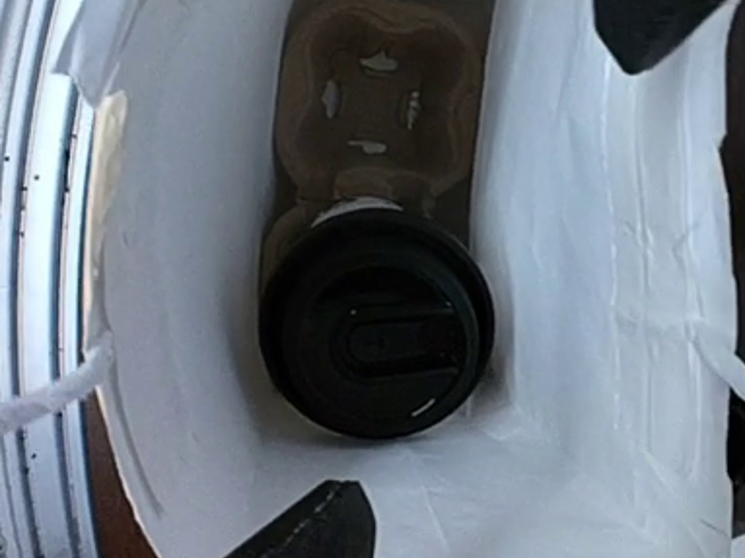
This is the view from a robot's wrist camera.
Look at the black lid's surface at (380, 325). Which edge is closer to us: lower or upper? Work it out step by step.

Normal (right, down, forward): [0.03, 0.23, -0.97]
Result: the upper edge

